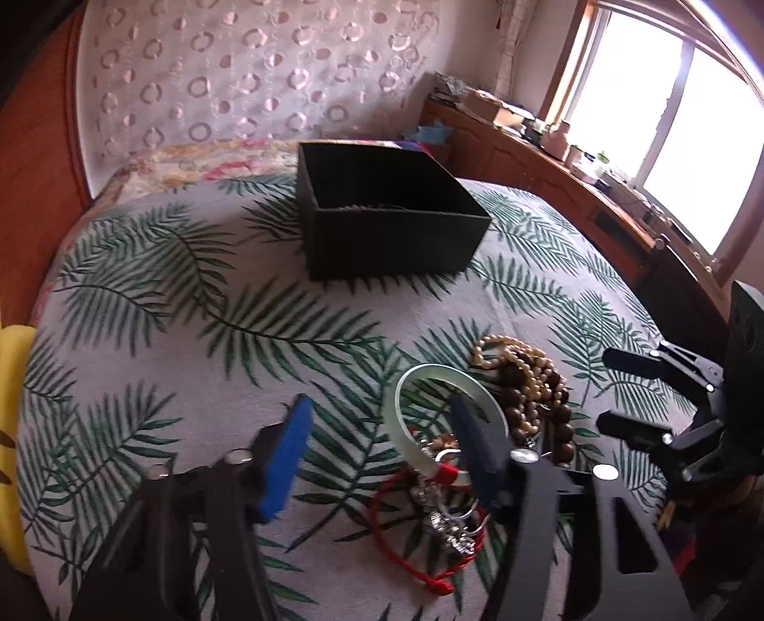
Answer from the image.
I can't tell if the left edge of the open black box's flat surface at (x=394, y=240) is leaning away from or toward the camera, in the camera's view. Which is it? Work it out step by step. Normal (right, down, forward): x=0.29, y=0.77, z=-0.57
Result: Toward
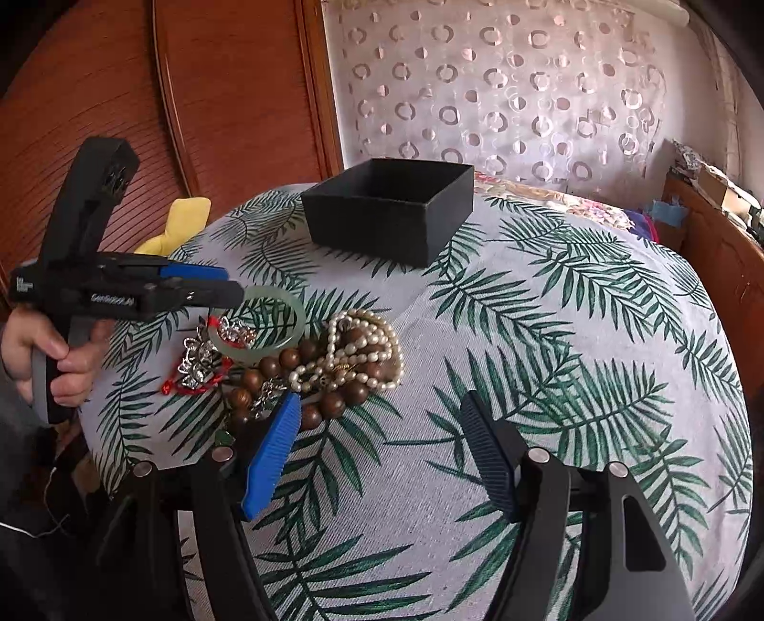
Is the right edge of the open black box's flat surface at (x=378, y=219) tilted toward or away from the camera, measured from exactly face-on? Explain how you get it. Normal (right, down, forward): x=-0.52, y=0.62, z=-0.59
Result: Toward
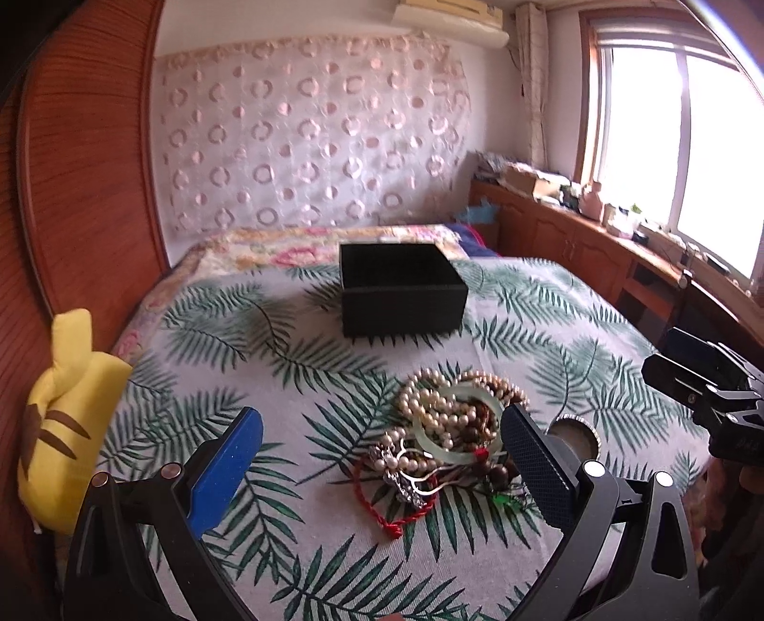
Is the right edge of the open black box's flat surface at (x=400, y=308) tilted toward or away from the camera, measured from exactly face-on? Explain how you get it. Normal (right, down, forward): x=0.14, y=0.56, z=-0.82
Result: Away
